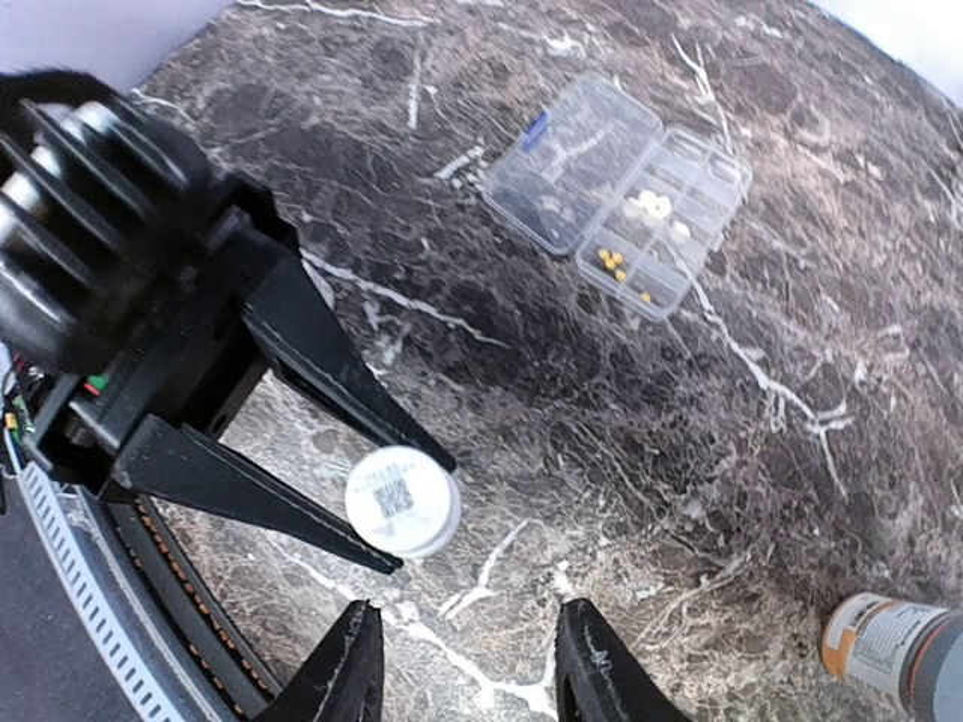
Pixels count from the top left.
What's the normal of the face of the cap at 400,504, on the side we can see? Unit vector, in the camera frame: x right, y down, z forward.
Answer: (0.05, -0.38, -0.92)
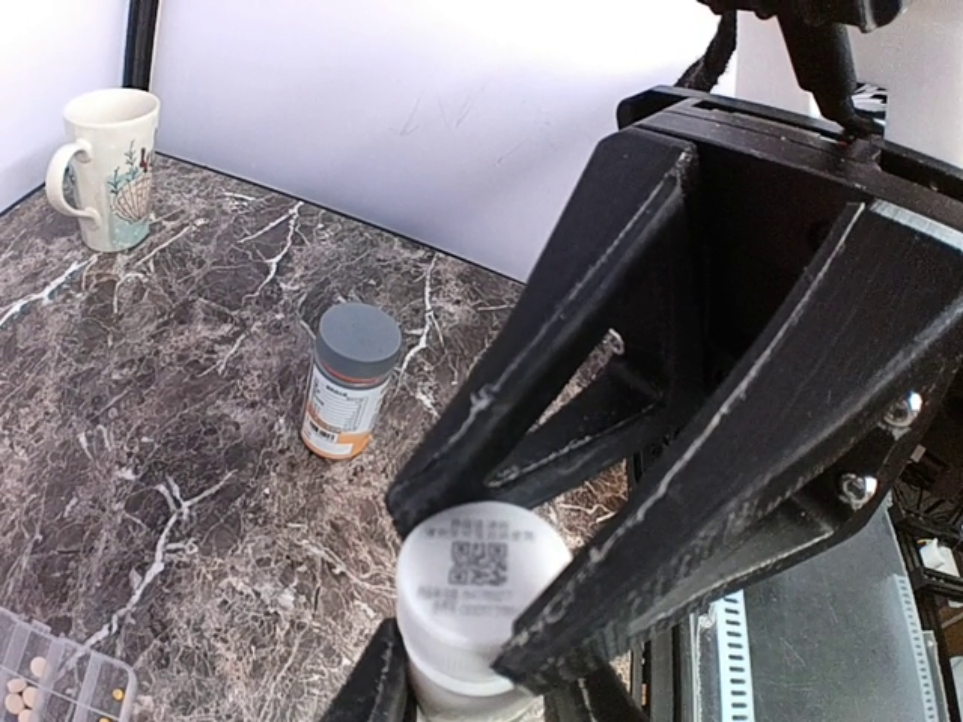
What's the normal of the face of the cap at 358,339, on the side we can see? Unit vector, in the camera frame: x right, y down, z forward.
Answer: (0.36, -0.65, -0.67)
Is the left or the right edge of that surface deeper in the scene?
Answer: Right
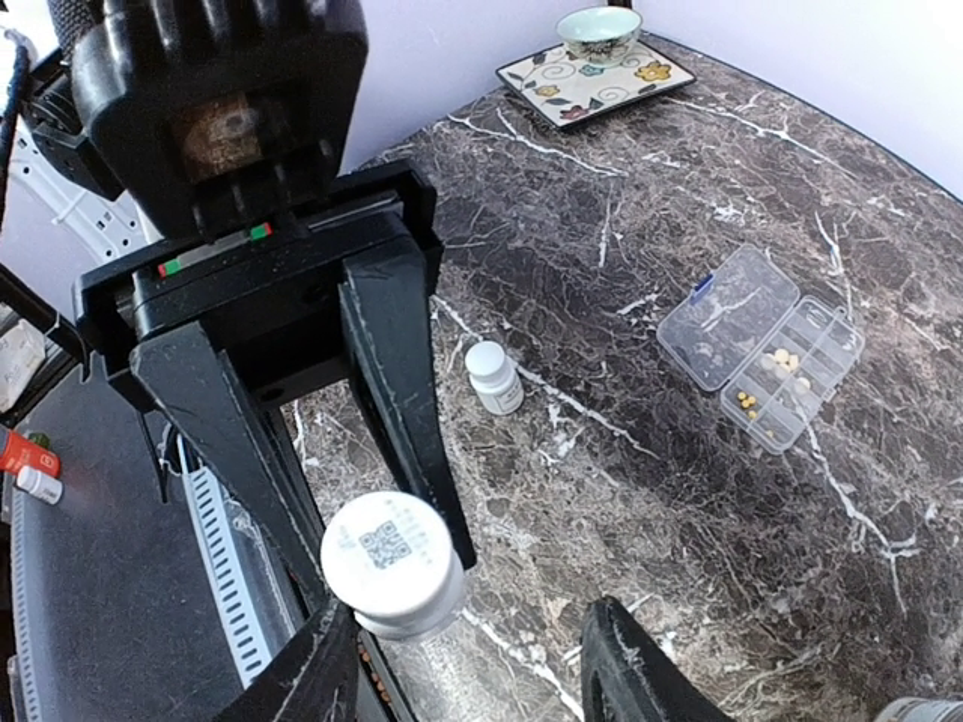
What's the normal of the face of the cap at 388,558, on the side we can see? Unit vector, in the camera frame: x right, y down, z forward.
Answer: (0.05, -0.58, -0.81)
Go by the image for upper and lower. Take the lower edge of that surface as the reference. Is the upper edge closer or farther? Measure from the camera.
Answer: Farther
